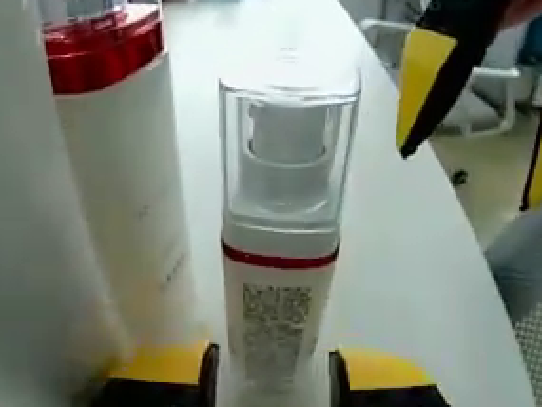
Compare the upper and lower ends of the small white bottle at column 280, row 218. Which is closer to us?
The upper end.
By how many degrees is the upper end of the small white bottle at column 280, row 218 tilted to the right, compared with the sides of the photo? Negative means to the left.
4
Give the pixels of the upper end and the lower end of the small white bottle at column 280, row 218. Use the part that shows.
column 290, row 48 and column 266, row 387
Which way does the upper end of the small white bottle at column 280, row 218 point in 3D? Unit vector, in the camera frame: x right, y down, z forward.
x=0.04, y=-0.82, z=-0.58
